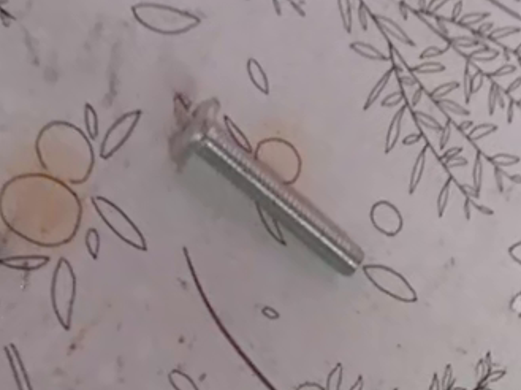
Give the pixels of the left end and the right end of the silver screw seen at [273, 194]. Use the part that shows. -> [183, 120] and [360, 266]
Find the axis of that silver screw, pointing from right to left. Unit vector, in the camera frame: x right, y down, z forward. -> [-0.78, -0.60, -0.17]
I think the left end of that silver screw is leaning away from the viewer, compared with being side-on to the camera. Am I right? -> no
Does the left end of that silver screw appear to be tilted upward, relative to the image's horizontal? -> yes
